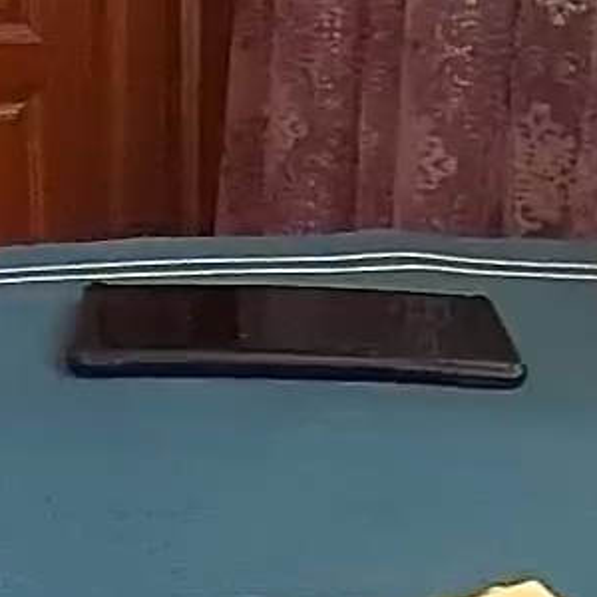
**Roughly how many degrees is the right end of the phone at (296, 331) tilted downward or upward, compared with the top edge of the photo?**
downward by 3 deg

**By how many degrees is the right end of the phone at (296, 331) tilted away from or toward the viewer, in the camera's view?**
away from the viewer by 3 deg

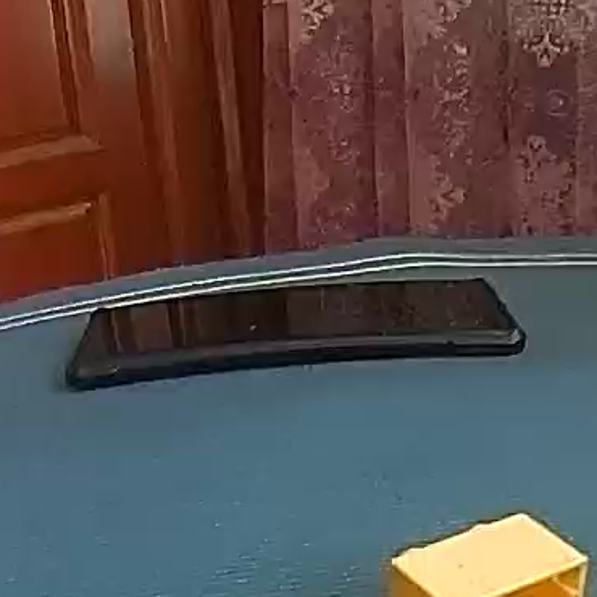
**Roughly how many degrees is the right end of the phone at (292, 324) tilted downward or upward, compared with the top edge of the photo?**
upward by 5 deg

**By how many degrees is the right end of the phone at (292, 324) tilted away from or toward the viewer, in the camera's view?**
away from the viewer by 1 deg

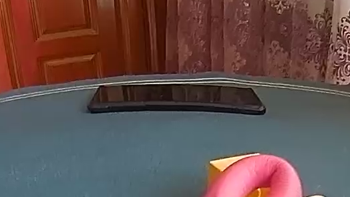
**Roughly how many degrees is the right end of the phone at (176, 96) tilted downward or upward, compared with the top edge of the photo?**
downward by 1 deg

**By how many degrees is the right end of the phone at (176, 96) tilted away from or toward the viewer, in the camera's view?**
0 deg

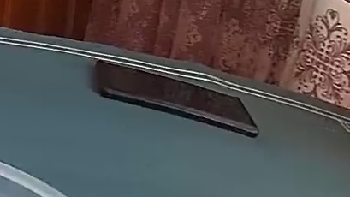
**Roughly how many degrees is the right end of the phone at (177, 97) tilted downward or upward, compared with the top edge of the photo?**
downward by 16 deg

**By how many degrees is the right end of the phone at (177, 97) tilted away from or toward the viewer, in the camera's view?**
away from the viewer by 17 deg

